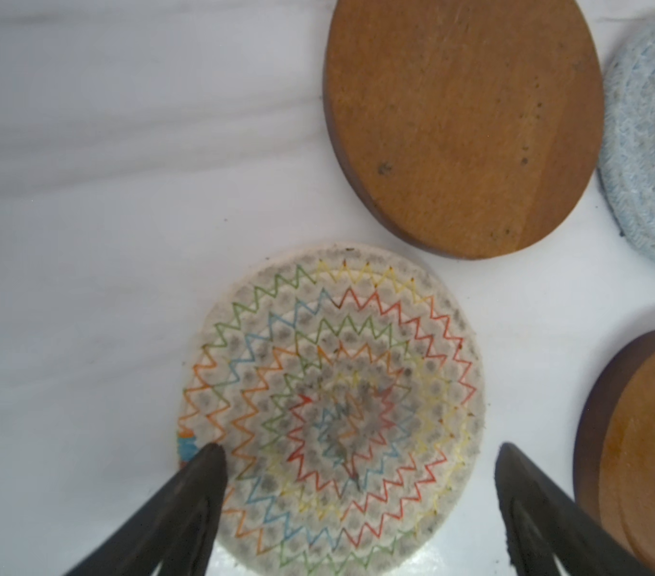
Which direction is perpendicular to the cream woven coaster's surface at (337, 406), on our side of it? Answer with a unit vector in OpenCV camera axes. x=0.05, y=0.03, z=-1.00
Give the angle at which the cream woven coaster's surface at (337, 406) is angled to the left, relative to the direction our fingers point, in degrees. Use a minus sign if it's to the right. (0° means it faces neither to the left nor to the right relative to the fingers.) -10
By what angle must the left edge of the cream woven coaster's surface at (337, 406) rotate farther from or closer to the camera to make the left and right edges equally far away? turn it farther from the camera by 5 deg
